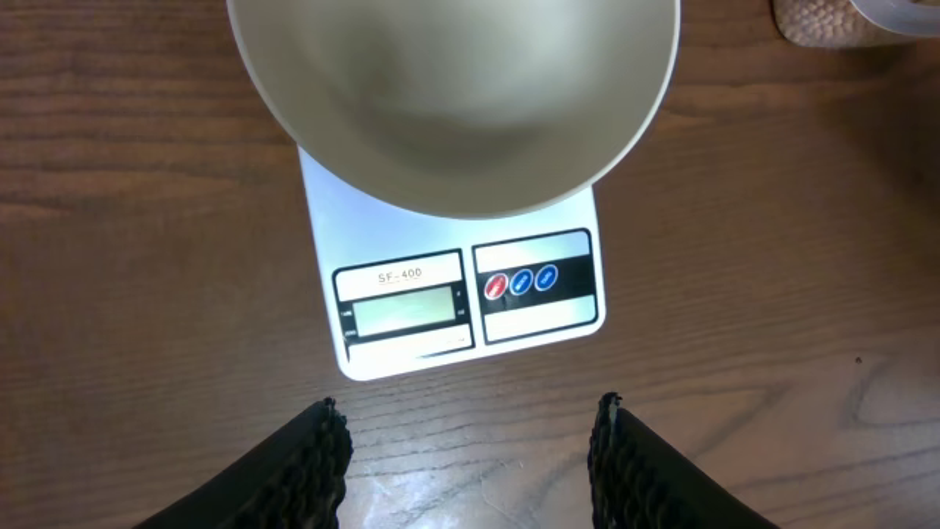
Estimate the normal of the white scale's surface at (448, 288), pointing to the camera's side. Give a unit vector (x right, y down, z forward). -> (0.18, 0.11, -0.98)
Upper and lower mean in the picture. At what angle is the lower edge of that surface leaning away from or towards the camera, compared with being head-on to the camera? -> 9 deg away from the camera
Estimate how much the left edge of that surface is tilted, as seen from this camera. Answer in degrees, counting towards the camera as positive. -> 8
